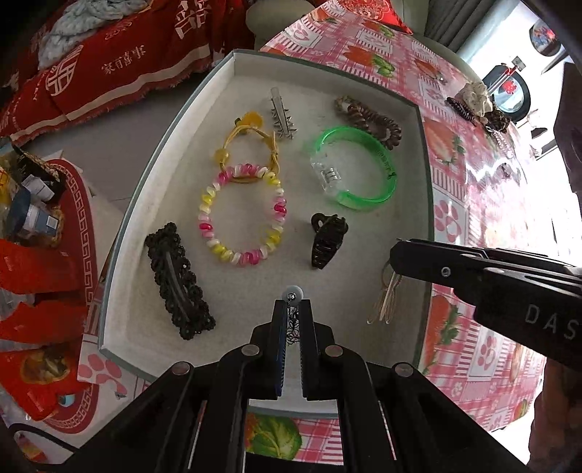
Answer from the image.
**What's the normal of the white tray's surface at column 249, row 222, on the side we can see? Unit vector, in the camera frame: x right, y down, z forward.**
[0.15, -0.26, -0.95]

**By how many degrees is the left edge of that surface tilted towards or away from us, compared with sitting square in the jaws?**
8° towards

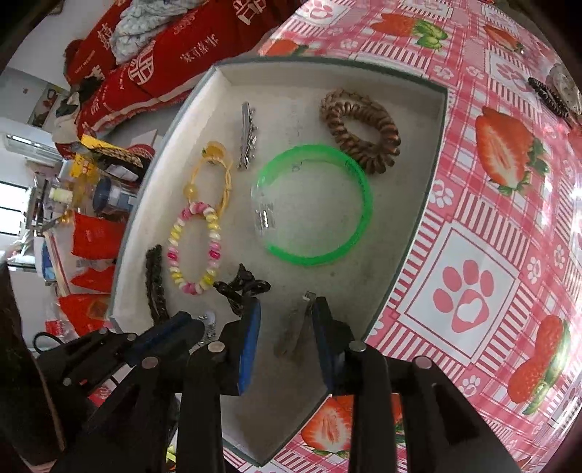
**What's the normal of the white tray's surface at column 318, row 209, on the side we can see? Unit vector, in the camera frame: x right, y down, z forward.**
[-0.34, -0.13, -0.93]

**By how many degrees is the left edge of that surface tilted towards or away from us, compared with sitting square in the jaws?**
22° away

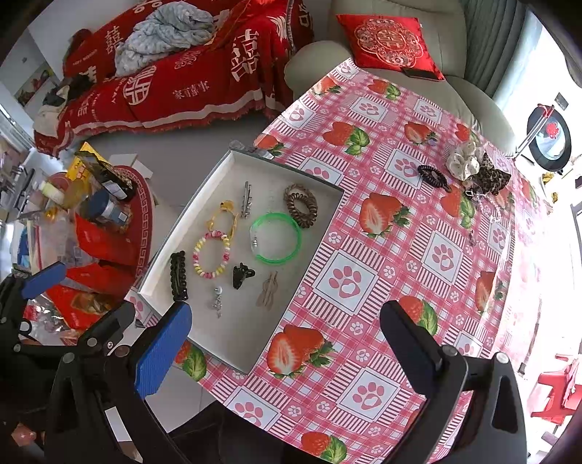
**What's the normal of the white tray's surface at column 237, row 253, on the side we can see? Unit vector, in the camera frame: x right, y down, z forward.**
[-0.06, -0.36, -0.93]

